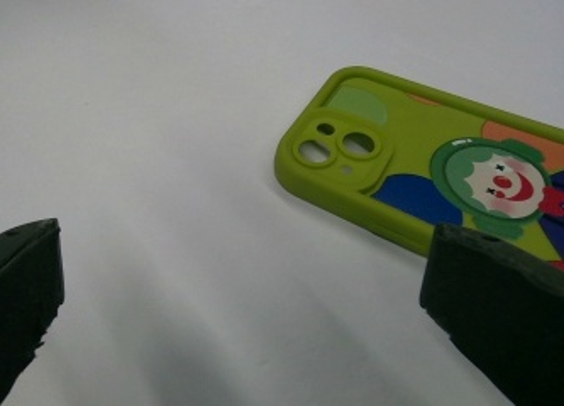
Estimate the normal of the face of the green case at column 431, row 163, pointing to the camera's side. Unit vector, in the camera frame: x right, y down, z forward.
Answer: [0.12, -0.55, -0.83]
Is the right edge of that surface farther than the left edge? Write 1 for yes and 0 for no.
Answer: 1
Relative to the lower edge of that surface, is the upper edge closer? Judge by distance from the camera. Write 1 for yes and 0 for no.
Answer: 0
